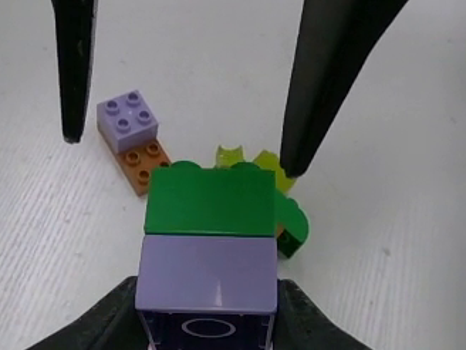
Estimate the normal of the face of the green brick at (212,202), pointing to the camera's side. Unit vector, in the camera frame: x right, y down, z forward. (0.02, -0.59, -0.81)
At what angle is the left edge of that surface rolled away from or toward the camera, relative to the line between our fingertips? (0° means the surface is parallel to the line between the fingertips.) toward by 1°
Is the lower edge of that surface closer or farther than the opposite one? closer
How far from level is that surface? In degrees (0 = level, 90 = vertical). 13°
